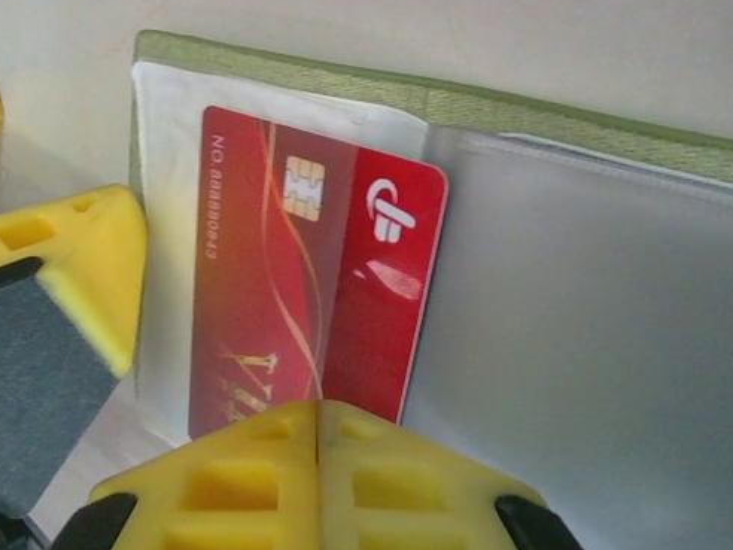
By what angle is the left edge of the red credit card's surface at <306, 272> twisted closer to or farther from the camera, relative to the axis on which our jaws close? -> Farther by 38°.
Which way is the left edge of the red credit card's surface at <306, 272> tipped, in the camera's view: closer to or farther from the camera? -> Farther.
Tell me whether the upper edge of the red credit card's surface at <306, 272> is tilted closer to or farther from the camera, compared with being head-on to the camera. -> Closer.
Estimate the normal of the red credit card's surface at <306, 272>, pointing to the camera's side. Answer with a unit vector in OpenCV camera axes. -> [-0.55, 0.28, -0.79]
